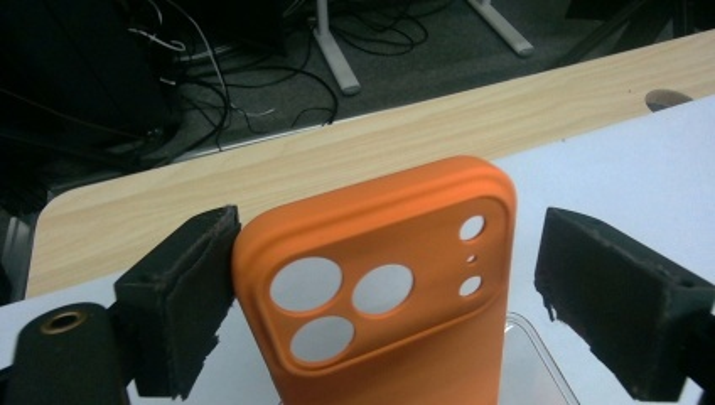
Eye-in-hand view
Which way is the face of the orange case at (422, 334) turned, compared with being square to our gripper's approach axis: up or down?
Down
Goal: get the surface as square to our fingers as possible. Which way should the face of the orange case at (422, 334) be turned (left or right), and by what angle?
Turn it left by 18°
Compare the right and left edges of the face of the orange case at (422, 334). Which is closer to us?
Left
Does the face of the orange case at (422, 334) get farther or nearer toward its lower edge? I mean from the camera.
Farther
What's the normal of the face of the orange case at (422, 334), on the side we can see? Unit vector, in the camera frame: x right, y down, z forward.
(0.30, 0.46, -0.84)
